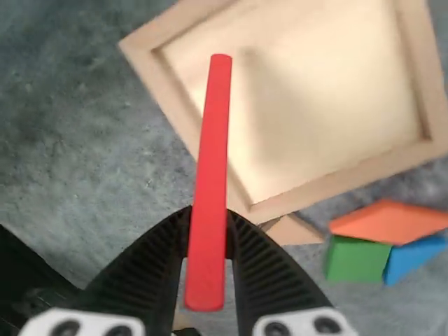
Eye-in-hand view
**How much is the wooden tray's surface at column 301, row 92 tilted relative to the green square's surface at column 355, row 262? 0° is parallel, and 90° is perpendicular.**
1°

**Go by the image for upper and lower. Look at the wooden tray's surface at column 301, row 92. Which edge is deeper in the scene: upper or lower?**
The lower edge

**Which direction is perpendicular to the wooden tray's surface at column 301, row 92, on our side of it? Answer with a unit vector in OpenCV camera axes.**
(-0.07, 0.48, -0.87)

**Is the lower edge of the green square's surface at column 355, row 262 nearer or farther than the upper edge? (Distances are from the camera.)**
Farther

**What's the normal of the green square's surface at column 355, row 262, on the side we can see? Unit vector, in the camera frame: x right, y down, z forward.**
(-0.05, 0.49, -0.87)

